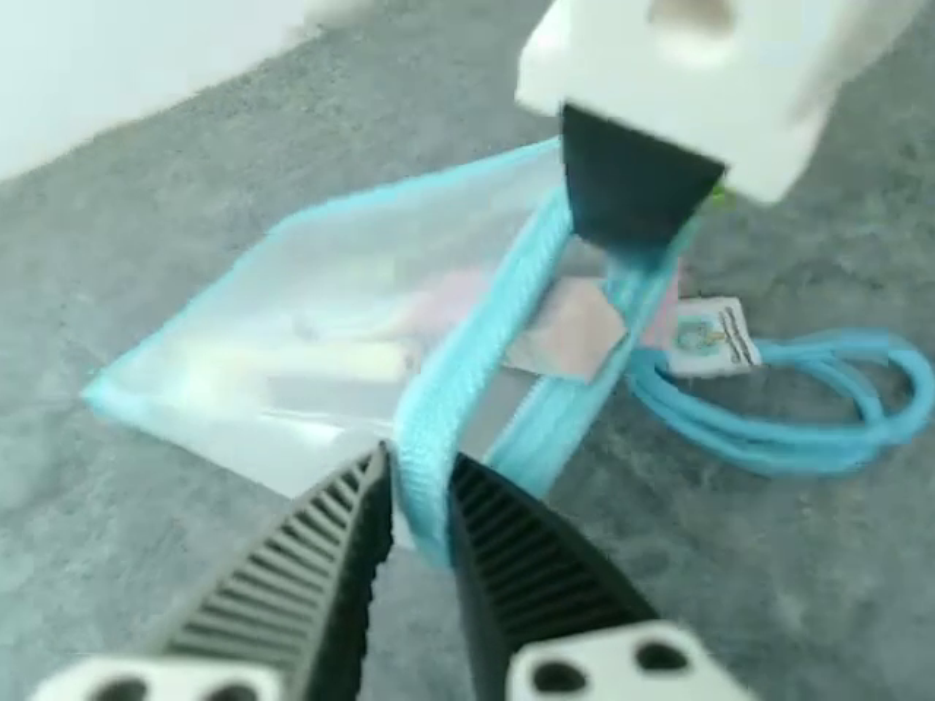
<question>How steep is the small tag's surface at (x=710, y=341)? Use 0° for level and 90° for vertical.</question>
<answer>0°.</answer>
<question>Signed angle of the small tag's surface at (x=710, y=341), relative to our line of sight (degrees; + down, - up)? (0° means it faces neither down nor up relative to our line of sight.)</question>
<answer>-35</answer>
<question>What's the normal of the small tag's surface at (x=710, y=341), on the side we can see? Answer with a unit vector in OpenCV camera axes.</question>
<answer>(-0.22, -0.56, -0.80)</answer>
